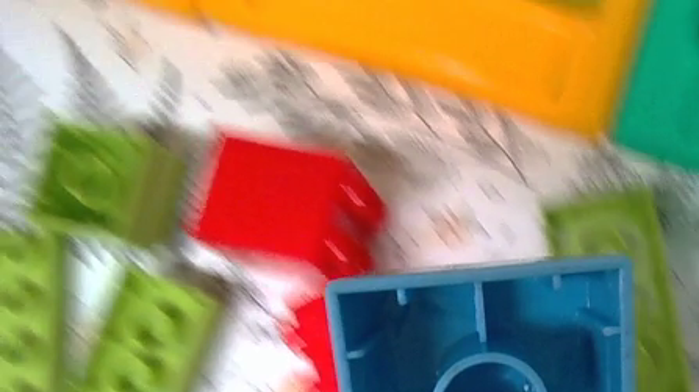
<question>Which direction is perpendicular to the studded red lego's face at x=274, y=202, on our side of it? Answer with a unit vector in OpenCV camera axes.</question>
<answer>[-0.30, -0.38, -0.88]</answer>
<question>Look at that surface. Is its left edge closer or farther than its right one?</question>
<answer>Farther.</answer>
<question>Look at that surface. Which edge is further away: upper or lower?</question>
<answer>The upper edge.</answer>
